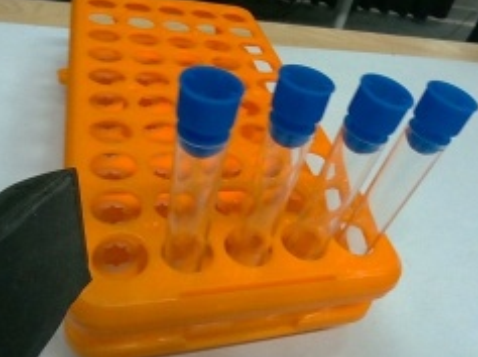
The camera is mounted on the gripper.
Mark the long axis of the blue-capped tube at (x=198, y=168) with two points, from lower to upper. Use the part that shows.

(x=180, y=270) and (x=216, y=67)

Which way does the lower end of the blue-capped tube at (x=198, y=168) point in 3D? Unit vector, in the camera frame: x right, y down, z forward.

[-0.19, 0.72, 0.67]

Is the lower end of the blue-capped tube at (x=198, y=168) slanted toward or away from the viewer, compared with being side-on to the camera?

away from the viewer

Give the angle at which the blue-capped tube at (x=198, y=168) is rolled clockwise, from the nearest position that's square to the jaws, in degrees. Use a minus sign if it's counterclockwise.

14

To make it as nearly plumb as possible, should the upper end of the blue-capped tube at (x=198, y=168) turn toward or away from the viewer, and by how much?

turn it 1 deg away from the viewer

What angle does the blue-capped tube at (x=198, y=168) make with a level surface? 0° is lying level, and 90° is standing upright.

89 deg

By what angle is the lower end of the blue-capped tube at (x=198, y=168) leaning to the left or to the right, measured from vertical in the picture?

10 deg to the left

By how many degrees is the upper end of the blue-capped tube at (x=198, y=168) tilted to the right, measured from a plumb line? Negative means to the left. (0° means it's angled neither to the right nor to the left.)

0

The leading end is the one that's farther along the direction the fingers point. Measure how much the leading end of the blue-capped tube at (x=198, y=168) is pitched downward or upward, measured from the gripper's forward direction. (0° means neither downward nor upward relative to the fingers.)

66 deg downward

